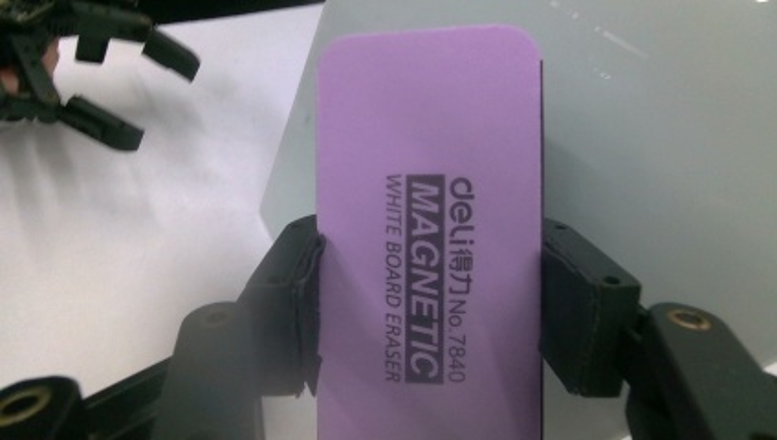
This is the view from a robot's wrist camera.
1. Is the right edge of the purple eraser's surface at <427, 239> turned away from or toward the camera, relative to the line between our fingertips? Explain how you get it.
Normal (right, down, forward): [-0.15, 0.00, -0.99]
Line between the fingertips: [1.00, 0.01, 0.01]
Result: Toward
